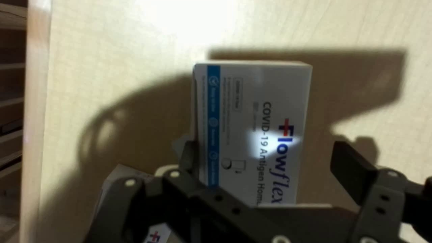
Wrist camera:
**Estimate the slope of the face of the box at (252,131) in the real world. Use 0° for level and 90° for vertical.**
1°

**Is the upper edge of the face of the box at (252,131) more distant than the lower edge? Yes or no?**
no

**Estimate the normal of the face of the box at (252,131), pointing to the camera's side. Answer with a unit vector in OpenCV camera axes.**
(-0.05, 0.28, -0.96)

